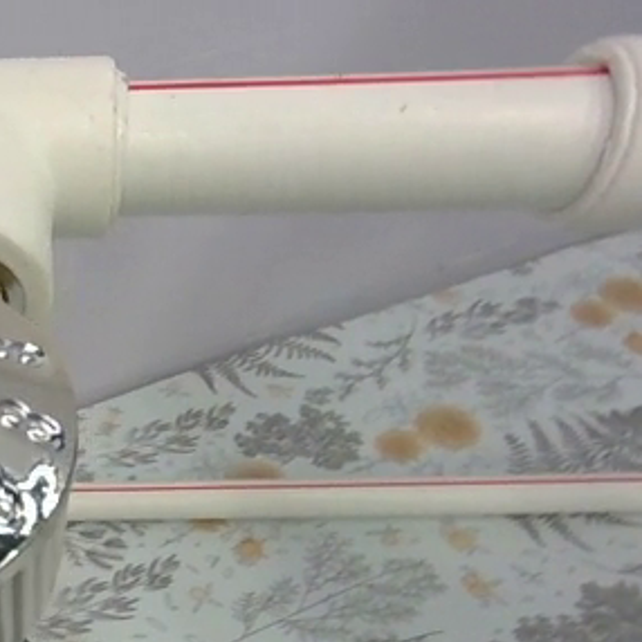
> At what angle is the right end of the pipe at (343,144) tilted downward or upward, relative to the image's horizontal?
up by 2°
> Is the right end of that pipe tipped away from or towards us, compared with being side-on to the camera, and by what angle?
away by 19°
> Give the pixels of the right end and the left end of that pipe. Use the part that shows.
(609,133) and (123,152)
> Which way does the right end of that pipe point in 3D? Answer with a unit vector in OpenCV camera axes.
x=0.95, y=0.02, z=0.30
